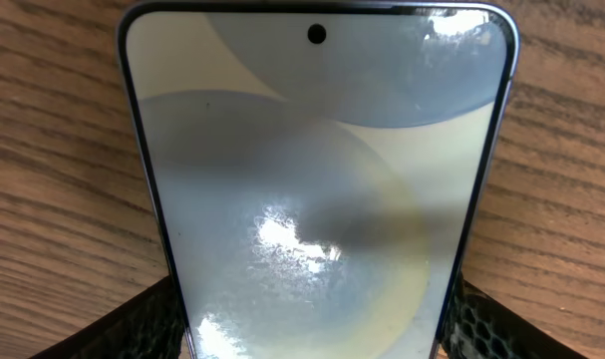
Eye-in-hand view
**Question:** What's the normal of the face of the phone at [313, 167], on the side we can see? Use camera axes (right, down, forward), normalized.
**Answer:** [-0.06, 0.47, -0.88]

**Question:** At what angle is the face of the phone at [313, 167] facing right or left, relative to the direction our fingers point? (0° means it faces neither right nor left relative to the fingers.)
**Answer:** 0°

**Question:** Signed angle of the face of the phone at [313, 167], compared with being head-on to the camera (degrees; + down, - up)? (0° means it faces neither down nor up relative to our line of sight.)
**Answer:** 26

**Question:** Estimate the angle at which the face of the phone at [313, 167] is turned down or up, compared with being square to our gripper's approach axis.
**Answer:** 2° down

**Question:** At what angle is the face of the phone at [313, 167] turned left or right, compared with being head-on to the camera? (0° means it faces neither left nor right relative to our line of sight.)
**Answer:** 2° left

